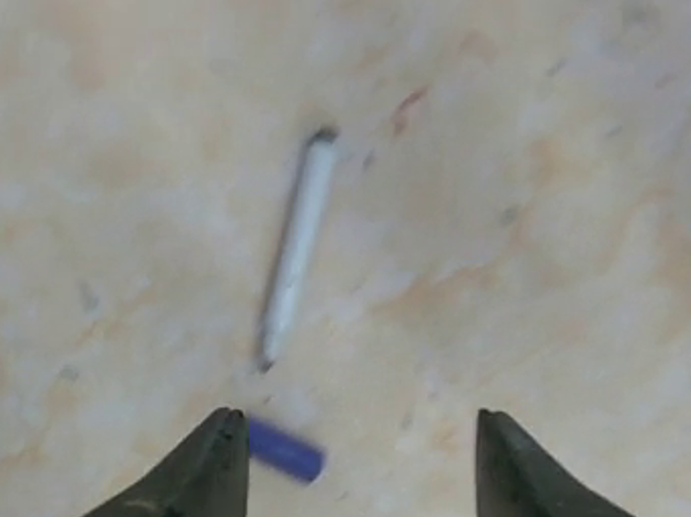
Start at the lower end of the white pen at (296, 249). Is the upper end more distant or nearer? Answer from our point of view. more distant
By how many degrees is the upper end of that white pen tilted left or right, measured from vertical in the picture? right by 15°
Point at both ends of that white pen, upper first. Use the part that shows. (328, 128) and (265, 370)
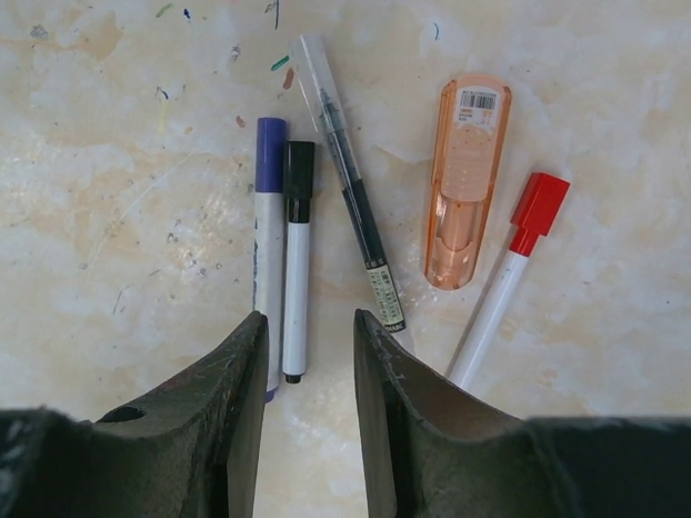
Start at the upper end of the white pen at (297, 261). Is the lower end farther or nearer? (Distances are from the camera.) farther
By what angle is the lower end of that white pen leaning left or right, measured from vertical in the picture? left by 1°
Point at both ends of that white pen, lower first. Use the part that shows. (295, 383) and (299, 141)
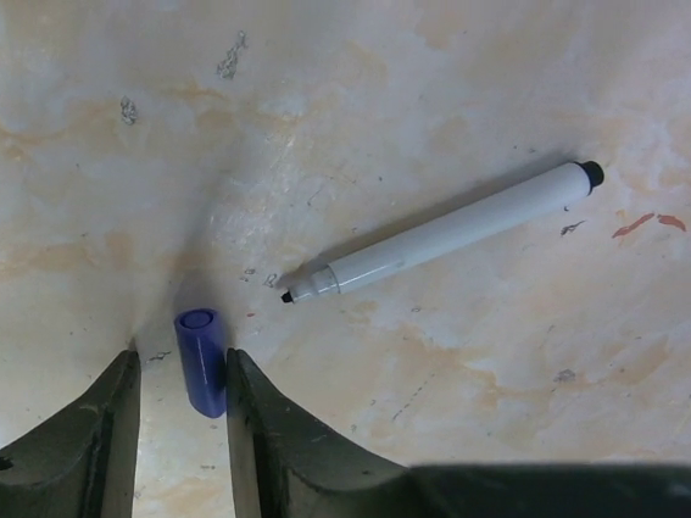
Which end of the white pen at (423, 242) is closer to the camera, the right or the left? the left end
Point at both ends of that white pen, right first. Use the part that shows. (602, 170) and (282, 300)
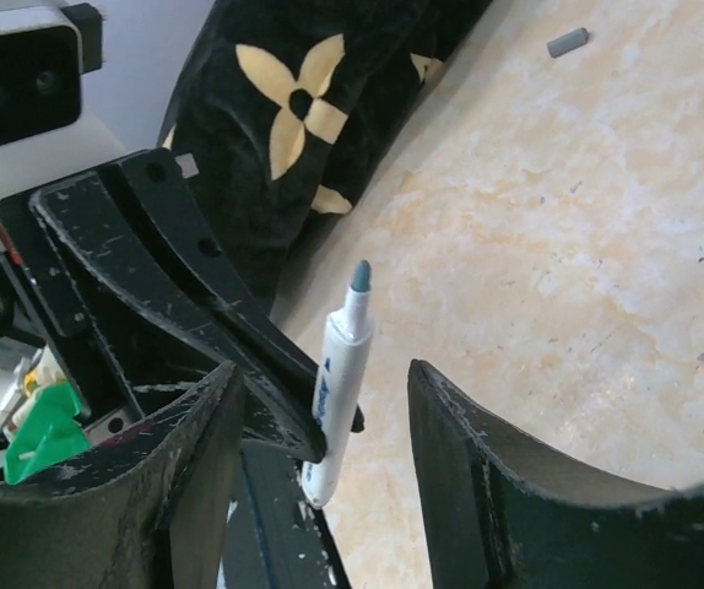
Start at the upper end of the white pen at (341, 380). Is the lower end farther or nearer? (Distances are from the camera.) farther
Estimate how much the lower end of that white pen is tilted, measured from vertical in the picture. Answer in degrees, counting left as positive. 9
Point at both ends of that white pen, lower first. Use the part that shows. (320, 509) and (360, 259)
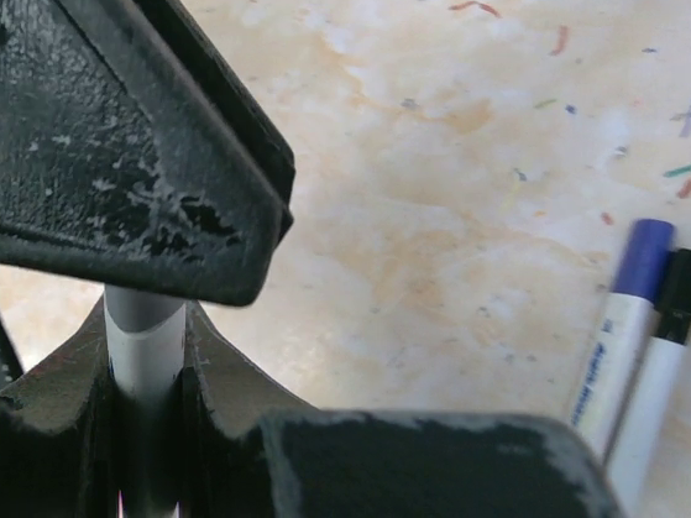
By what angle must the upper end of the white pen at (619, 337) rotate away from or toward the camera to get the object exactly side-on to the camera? turn it toward the camera by 7°
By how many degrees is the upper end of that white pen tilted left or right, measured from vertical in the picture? right by 17°
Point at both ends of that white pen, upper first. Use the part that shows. (655, 220) and (584, 454)
